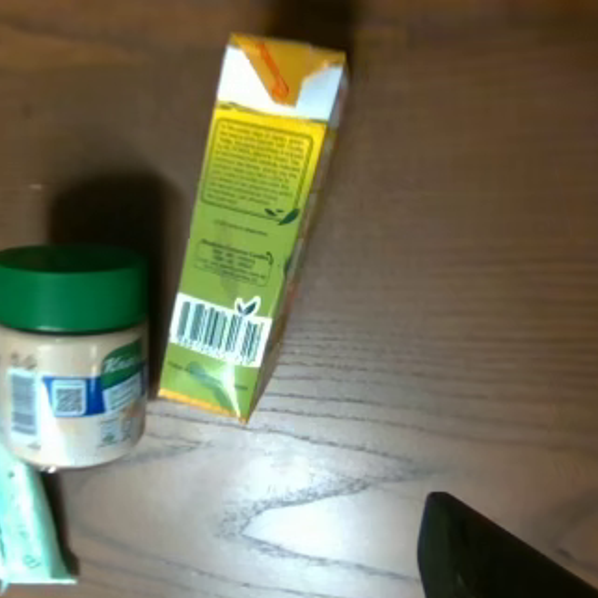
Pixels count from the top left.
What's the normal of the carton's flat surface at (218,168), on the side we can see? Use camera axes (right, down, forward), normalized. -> x=-0.12, y=0.17, z=-0.98
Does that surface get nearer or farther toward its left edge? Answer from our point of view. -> farther
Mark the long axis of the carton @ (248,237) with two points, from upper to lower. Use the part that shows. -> (284,40) and (215,415)
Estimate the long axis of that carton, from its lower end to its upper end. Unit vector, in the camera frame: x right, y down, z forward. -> x=0.20, y=-0.96, z=-0.20
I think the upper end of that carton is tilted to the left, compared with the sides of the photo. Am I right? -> no
